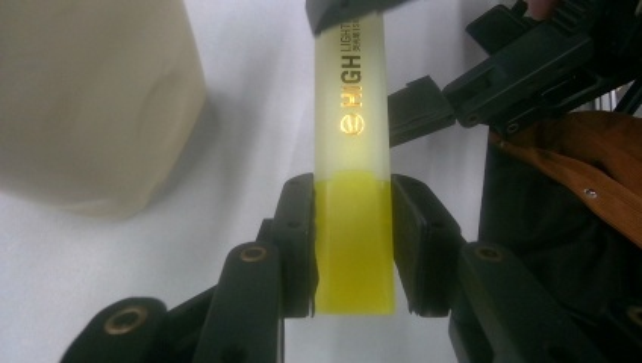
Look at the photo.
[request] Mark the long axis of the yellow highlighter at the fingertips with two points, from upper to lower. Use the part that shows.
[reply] <346, 16> and <357, 313>
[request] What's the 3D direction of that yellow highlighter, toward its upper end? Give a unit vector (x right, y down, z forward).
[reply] (-0.02, -0.98, 0.19)
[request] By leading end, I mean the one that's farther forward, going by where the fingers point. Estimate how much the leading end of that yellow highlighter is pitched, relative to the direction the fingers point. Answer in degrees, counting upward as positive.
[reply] 61
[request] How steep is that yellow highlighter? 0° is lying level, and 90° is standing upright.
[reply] 5 deg
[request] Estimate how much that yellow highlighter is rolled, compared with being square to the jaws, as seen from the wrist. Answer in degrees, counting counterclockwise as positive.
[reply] 1
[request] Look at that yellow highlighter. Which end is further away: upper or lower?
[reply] The upper end
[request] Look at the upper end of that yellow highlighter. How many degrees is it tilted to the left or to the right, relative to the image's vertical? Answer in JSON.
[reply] {"direction": "left", "degrees": 2}
